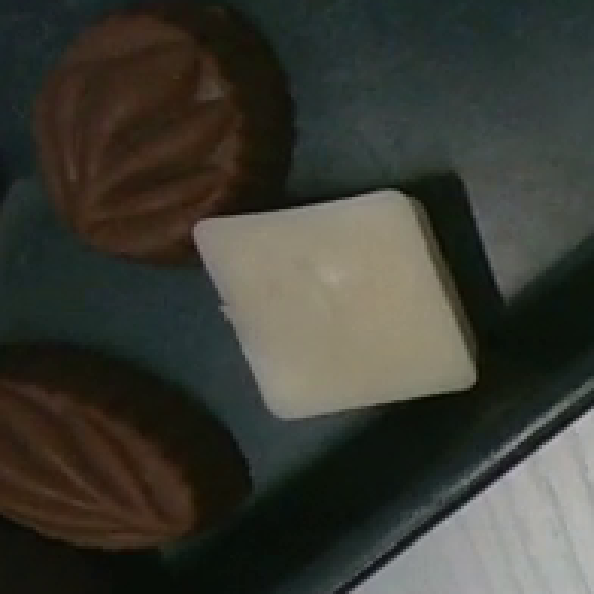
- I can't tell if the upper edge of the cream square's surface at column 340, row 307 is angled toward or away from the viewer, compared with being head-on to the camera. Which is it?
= toward the viewer
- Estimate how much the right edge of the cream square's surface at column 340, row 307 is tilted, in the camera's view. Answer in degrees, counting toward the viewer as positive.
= 15
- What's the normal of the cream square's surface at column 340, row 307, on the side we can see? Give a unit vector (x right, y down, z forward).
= (-0.28, 0.15, -0.95)
